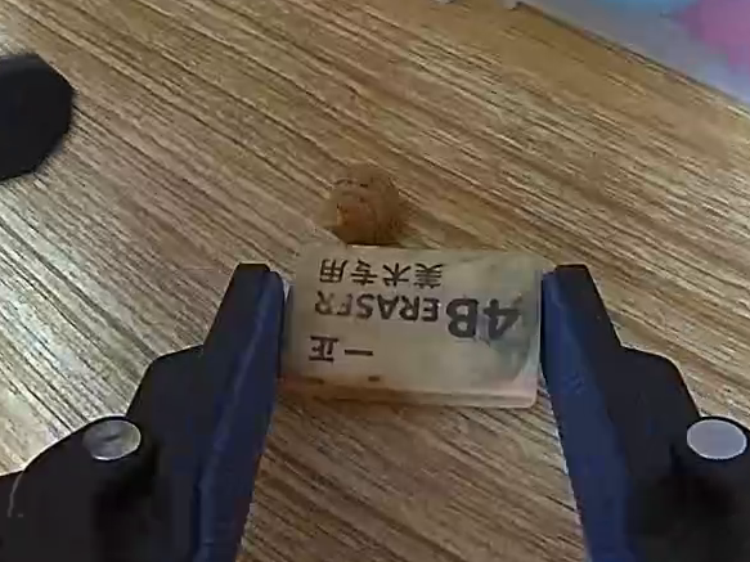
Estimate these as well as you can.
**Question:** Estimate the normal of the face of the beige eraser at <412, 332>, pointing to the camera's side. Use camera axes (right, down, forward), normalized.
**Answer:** [-0.12, -0.33, -0.94]

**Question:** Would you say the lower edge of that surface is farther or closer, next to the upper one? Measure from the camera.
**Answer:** closer

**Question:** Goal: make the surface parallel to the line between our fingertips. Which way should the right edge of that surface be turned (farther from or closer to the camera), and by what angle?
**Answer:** turn it 5° farther from the camera

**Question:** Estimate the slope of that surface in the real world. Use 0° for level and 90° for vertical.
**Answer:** 3°

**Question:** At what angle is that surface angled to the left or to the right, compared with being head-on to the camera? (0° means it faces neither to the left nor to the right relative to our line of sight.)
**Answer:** 4° left

